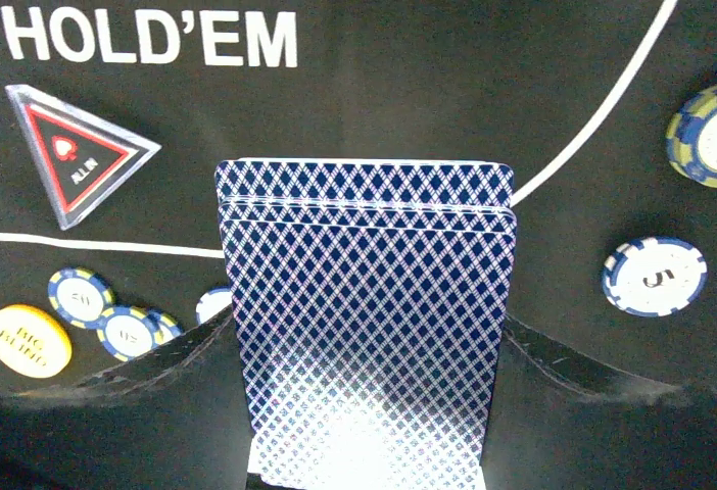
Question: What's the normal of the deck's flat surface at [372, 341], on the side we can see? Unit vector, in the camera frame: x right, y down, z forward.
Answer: x=-0.13, y=0.34, z=-0.93

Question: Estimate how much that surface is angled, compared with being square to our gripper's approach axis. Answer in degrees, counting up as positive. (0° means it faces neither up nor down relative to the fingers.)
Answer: 30

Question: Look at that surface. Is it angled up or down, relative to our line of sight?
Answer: Down.

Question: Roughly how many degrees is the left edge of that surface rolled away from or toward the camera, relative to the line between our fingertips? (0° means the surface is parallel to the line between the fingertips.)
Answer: Away by 6°.

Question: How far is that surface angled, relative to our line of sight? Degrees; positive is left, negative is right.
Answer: 7

